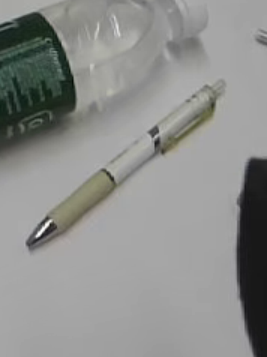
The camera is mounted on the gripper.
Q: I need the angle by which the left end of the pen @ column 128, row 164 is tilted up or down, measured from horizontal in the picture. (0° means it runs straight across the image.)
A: down by 39 degrees
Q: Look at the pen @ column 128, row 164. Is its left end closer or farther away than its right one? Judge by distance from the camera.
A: closer
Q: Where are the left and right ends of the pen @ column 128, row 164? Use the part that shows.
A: column 26, row 246 and column 226, row 84
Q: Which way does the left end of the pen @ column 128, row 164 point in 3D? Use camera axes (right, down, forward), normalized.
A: x=-0.71, y=0.57, z=-0.42
